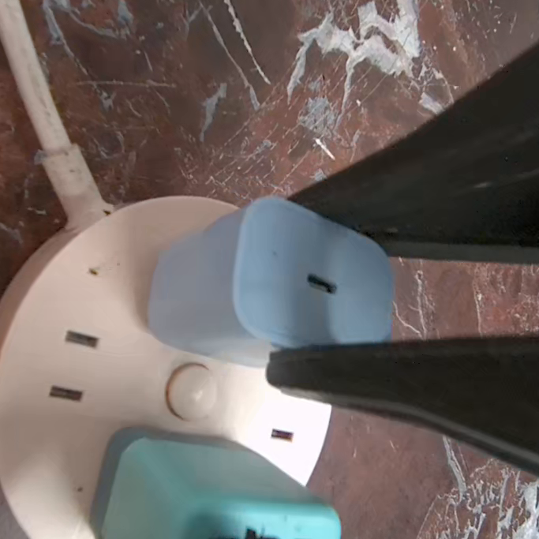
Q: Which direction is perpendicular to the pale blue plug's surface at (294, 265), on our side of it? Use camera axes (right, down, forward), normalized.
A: x=0.58, y=-0.14, z=-0.81
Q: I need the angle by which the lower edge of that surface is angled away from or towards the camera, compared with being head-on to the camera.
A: 11 deg towards
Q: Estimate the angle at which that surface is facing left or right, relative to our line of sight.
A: 38 deg right
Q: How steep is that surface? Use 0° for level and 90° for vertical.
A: 7 deg
